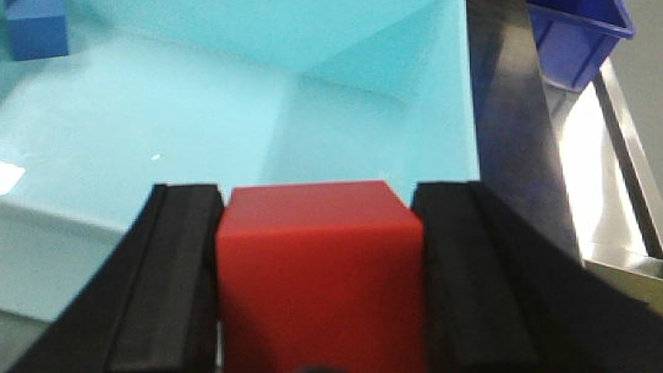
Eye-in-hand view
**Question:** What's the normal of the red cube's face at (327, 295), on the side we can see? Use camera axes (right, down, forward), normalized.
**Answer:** x=0.13, y=0.35, z=-0.93

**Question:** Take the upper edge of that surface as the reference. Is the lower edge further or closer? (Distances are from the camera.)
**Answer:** further

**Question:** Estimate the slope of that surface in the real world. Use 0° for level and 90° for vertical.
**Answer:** 60°

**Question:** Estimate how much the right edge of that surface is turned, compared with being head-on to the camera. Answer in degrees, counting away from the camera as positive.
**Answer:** 8

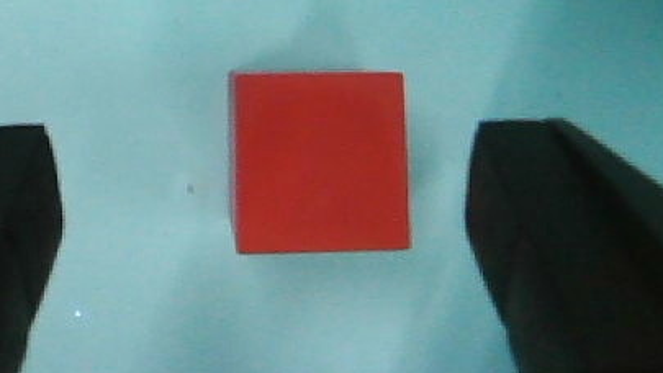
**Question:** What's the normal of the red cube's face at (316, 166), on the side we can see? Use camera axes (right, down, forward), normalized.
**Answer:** x=0.18, y=0.10, z=-0.98

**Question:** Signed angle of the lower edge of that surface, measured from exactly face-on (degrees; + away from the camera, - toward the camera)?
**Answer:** 4

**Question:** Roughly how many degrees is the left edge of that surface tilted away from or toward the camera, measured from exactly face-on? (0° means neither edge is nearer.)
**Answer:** toward by 10°

